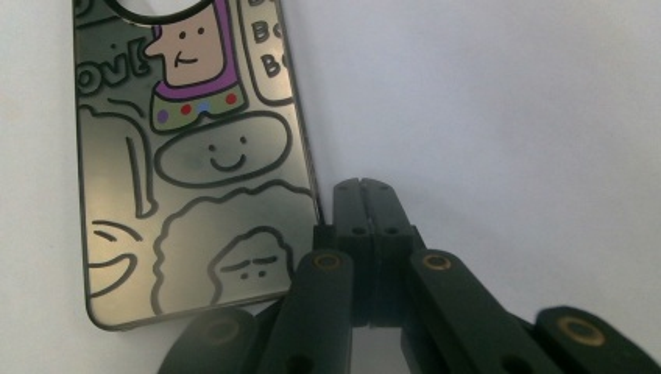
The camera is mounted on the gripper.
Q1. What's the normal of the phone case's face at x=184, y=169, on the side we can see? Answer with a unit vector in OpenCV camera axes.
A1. x=-0.09, y=-0.12, z=-0.99

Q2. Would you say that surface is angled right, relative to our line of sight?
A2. no

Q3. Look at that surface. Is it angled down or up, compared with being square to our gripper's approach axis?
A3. up

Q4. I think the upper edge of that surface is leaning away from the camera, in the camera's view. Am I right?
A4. yes

